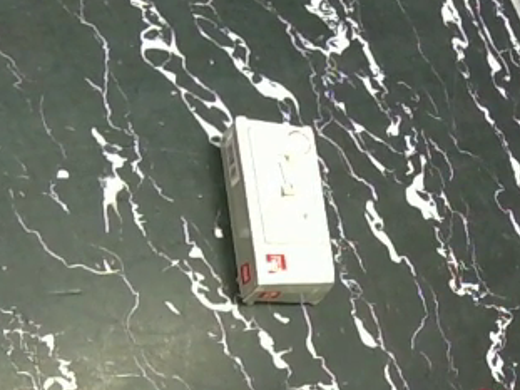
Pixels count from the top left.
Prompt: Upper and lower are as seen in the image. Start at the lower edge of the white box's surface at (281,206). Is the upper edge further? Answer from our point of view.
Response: yes

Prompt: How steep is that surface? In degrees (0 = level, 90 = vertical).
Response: 1 degree

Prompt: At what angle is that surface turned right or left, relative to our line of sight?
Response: right by 24 degrees

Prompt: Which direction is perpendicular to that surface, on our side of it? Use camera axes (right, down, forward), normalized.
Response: (0.36, -0.37, -0.86)

